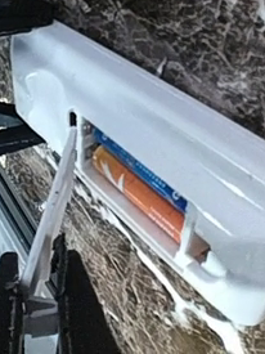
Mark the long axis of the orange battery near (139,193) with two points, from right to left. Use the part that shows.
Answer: (186,234) and (93,152)
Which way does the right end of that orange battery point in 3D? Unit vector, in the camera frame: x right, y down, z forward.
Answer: [0.59, 0.51, -0.62]
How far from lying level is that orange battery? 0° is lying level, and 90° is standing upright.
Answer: 4 degrees
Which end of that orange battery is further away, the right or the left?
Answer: the left end
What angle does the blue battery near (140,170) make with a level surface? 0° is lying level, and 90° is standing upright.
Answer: 4 degrees
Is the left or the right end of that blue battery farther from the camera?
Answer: the left end
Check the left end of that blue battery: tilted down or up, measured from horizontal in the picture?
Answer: up
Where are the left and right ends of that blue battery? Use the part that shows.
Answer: (93,131) and (186,209)
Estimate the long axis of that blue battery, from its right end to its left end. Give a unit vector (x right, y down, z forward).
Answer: [-0.58, -0.51, 0.64]
